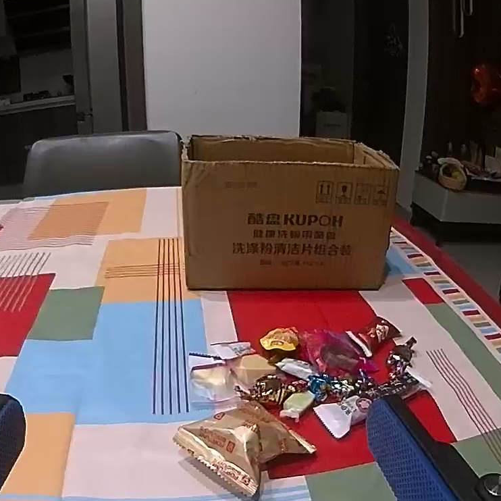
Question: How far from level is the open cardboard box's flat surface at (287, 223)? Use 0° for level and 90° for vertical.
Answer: 88 deg

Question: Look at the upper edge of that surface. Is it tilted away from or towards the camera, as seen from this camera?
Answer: Towards

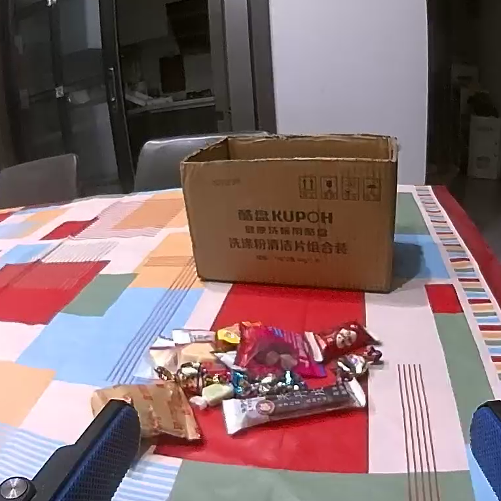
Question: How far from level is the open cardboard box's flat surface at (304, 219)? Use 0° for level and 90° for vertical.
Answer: 89 deg

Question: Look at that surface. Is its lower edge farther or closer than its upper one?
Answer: Farther

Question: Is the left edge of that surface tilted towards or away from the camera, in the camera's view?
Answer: Away

